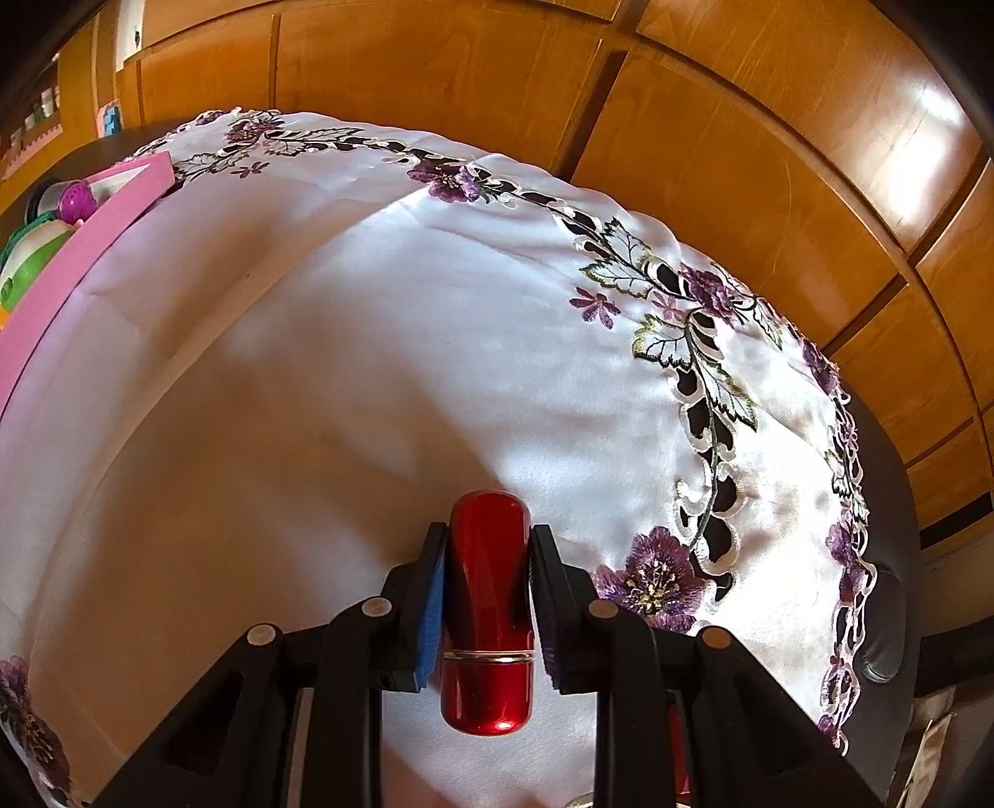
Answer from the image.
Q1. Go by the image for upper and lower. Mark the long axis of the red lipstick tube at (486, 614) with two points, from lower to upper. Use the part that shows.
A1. (485, 735) and (487, 491)

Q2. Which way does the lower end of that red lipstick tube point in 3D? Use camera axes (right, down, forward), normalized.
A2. x=0.01, y=0.84, z=-0.54

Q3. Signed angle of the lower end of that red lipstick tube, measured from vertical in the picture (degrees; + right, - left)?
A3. 0

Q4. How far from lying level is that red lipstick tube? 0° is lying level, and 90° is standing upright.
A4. 1°

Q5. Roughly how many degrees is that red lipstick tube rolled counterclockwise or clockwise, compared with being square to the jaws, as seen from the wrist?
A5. 0°

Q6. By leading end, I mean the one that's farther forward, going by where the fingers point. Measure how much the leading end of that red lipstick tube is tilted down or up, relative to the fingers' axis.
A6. 47° up

